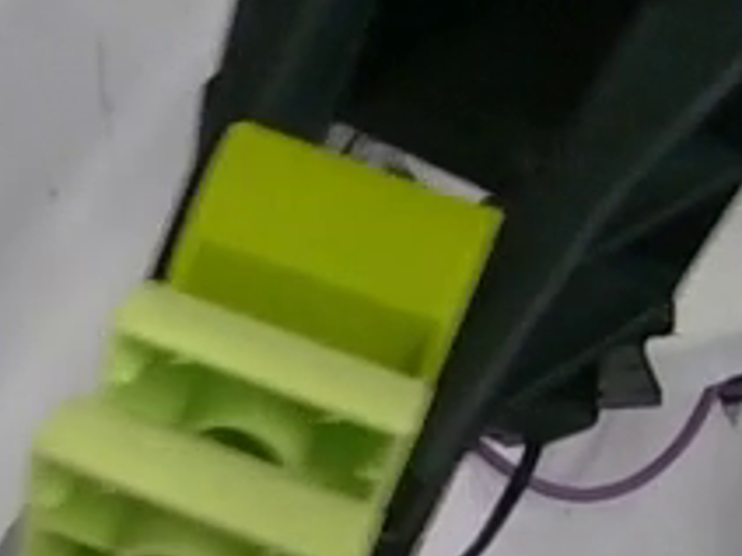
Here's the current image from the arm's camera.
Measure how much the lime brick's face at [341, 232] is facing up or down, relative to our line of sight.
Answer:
29° up
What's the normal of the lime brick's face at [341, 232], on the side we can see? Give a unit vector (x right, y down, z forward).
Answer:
[0.07, -0.46, -0.89]
